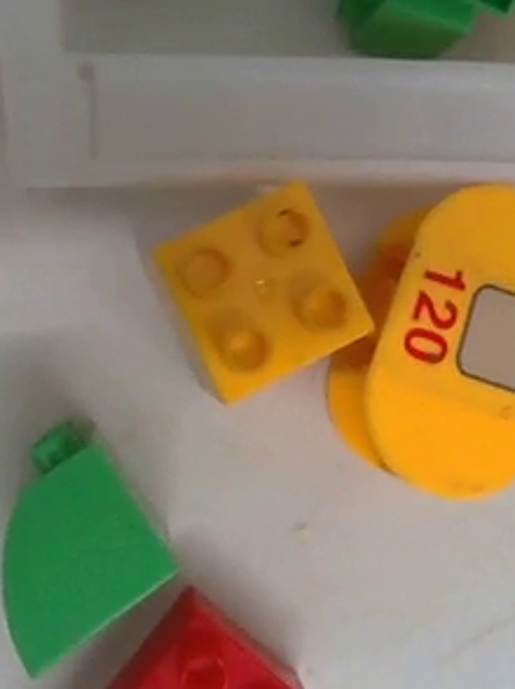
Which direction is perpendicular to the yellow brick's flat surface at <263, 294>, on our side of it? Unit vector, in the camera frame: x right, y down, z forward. [0.14, 0.02, -0.99]
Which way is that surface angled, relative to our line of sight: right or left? Right.
